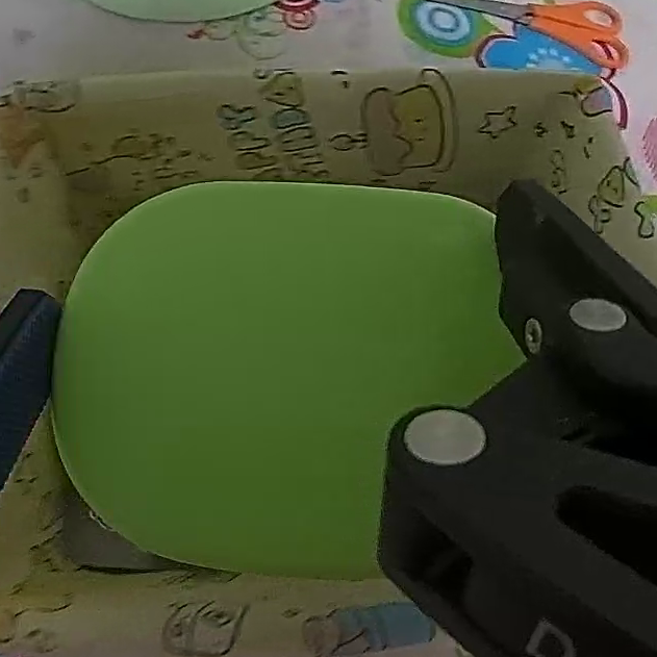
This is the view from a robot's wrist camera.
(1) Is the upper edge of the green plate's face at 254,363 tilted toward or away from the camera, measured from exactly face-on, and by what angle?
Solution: Away by 5 degrees
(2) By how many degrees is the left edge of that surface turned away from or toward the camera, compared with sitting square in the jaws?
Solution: 0 degrees
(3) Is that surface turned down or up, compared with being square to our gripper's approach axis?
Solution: Up
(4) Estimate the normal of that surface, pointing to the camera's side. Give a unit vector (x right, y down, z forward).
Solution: (0.05, -0.14, -0.99)
